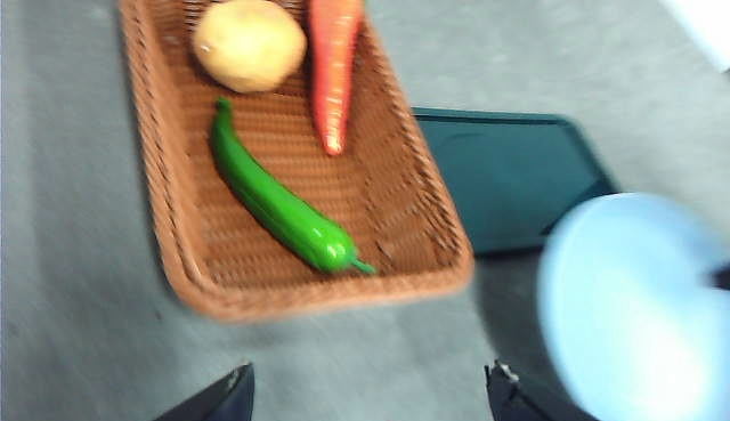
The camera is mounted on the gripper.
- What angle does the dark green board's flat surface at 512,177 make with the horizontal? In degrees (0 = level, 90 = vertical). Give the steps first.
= Normal (right, down, forward): x=0.35, y=-0.58, z=-0.73
Up: x=0.36, y=-0.57, z=-0.74
Result: 1 deg
